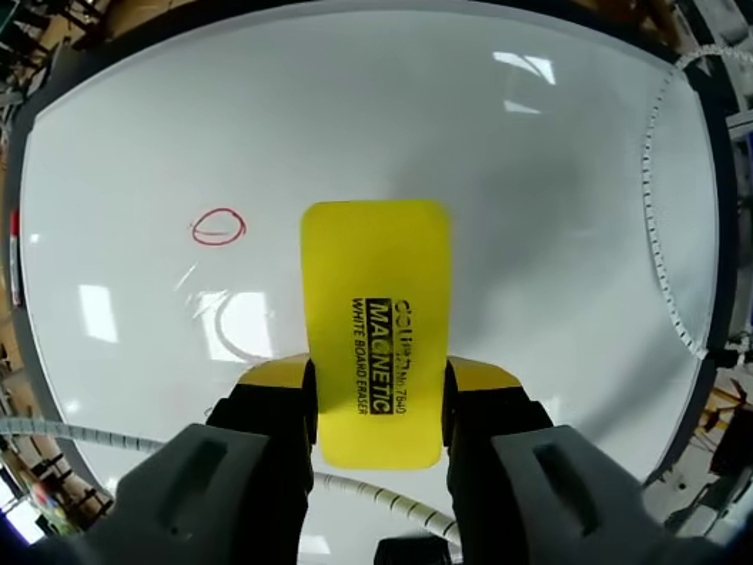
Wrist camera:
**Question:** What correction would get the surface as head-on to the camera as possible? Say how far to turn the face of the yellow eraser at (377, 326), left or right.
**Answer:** turn it 1 degree right

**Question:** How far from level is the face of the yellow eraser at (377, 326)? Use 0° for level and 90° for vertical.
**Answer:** 3 degrees

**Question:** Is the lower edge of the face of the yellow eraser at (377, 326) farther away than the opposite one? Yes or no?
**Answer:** yes

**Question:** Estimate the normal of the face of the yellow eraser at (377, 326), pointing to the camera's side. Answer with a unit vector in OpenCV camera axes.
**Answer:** (-0.03, 0.14, -0.99)

